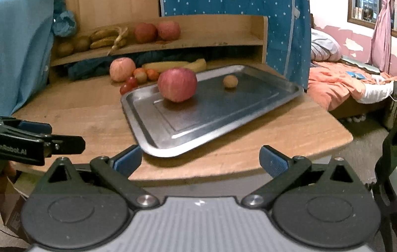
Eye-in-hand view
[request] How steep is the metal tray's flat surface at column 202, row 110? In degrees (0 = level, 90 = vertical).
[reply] 1°
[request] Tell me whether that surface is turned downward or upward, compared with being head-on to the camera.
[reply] up
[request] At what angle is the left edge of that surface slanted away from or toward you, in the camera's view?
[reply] 4° away
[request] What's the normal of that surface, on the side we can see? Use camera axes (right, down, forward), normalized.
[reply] (-0.05, -0.80, -0.60)
